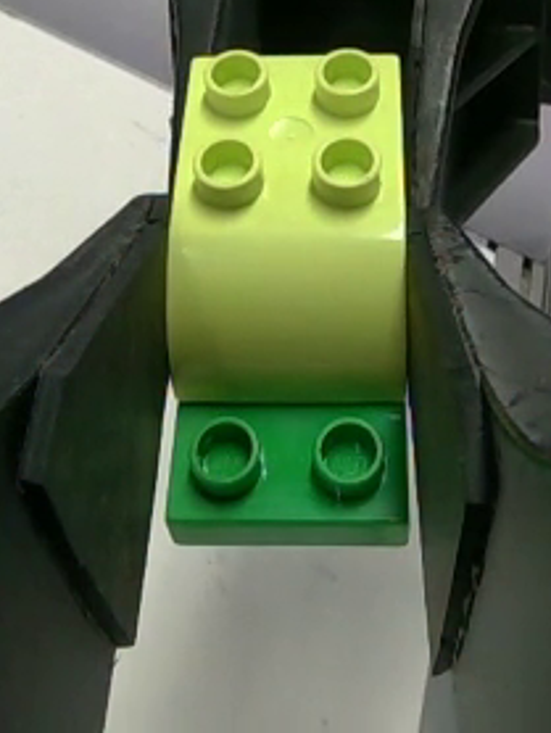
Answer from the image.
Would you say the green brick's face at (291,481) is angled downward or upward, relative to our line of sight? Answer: Up.
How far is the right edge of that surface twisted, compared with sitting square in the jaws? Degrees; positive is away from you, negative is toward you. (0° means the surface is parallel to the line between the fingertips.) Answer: -2
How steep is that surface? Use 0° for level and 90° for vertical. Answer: 30 degrees.
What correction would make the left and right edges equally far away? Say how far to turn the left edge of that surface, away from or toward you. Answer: Turn it 4 degrees toward me.
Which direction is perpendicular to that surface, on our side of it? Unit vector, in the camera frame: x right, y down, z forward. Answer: (-0.08, -0.44, -0.90)
